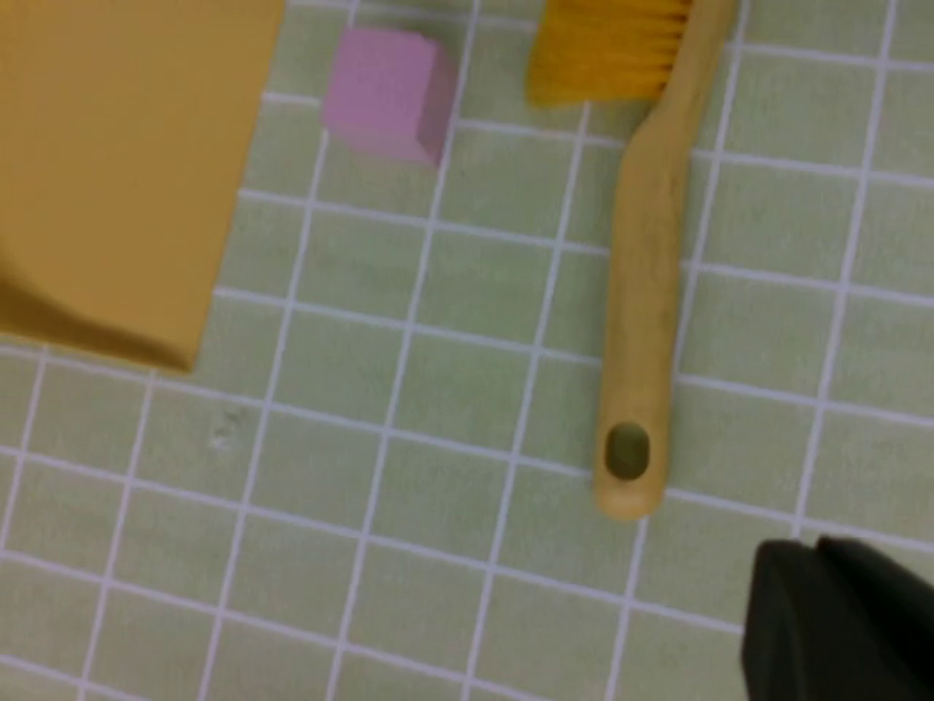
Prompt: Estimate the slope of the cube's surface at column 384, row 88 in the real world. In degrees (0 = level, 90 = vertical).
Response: 1 degree

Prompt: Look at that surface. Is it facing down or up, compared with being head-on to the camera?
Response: up

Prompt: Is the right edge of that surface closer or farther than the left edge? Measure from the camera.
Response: closer

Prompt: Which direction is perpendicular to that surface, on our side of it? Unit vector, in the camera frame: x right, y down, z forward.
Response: (-0.19, -0.11, -0.98)

